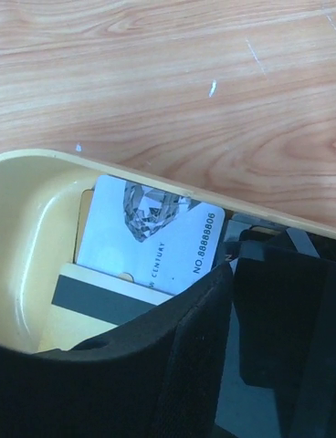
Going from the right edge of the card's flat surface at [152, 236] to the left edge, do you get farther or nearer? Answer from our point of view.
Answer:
farther
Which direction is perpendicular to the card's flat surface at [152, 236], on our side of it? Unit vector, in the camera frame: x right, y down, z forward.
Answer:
x=-0.38, y=0.01, z=-0.93
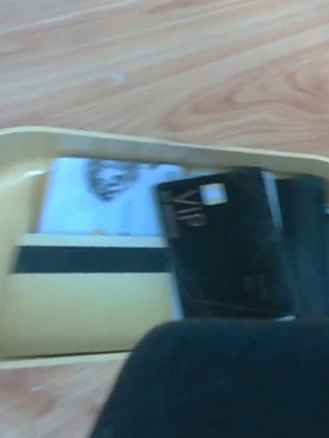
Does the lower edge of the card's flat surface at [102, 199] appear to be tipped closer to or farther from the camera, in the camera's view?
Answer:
closer to the camera
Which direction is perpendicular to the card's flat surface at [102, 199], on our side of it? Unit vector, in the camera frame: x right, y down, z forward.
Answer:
x=-0.15, y=-0.23, z=-0.96
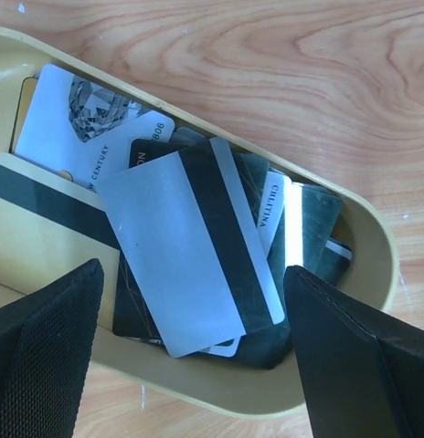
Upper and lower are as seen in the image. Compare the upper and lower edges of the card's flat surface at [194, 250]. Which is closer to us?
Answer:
the upper edge
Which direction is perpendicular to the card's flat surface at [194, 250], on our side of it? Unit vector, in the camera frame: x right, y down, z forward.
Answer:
x=0.08, y=0.27, z=-0.96
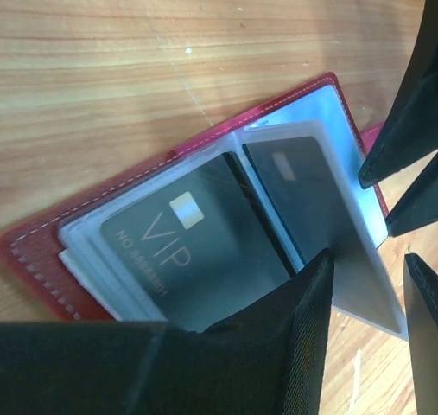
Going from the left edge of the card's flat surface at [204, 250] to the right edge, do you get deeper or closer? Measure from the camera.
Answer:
deeper
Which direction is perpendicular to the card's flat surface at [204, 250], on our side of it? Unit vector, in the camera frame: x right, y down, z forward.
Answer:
x=0.53, y=-0.08, z=-0.84
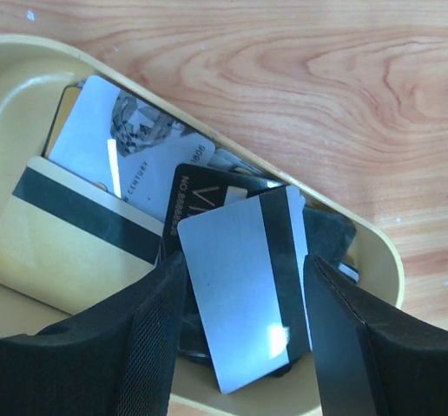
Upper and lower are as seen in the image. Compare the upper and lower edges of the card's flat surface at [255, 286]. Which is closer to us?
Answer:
the upper edge
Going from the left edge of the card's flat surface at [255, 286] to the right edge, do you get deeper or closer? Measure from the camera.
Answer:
deeper
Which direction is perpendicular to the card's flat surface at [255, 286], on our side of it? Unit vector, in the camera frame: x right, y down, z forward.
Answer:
x=0.21, y=0.20, z=-0.96
